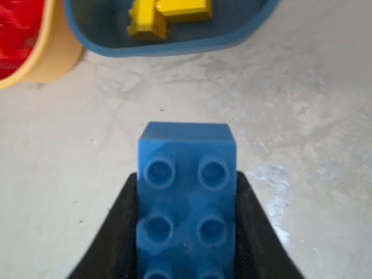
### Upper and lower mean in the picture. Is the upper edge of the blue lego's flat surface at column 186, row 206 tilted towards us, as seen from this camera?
yes

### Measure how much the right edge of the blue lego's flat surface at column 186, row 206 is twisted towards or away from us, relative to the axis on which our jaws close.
0°

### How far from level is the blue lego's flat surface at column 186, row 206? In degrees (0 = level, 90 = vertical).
18°

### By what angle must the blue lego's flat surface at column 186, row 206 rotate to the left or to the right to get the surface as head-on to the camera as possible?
turn it left by 1°

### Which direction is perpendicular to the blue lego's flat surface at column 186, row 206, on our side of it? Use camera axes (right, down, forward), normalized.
x=0.01, y=0.25, z=-0.97

